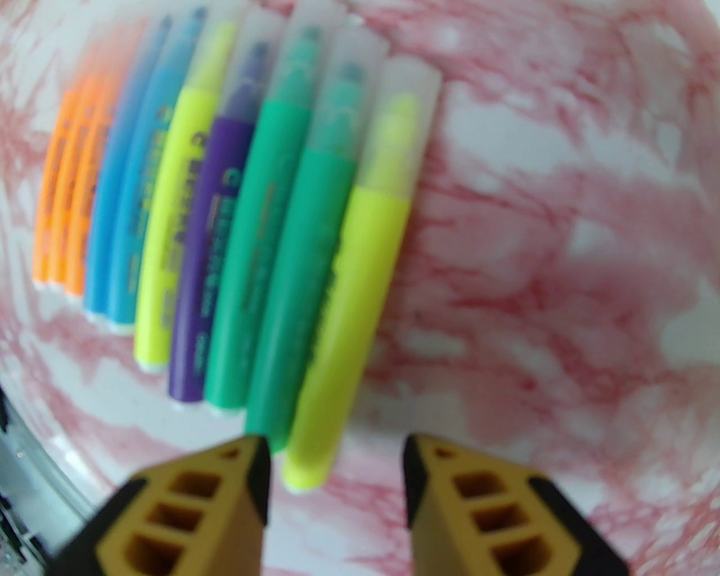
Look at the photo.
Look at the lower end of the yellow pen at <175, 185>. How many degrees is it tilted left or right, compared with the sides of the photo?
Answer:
left by 13°
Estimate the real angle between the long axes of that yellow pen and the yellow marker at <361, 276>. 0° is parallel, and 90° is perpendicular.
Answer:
1°
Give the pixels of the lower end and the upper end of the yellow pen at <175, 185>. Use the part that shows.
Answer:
<150, 372> and <231, 9>
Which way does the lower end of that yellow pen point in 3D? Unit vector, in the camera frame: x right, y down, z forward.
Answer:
(-0.26, 0.95, 0.20)
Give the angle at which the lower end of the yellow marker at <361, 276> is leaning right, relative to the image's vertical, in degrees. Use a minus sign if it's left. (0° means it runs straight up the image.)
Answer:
-15
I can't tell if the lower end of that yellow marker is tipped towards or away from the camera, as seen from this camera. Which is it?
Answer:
away from the camera
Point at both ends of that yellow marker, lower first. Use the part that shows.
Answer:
<299, 492> and <416, 57>
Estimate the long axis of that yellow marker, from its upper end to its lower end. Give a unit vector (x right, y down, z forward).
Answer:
(-0.26, 0.95, 0.18)
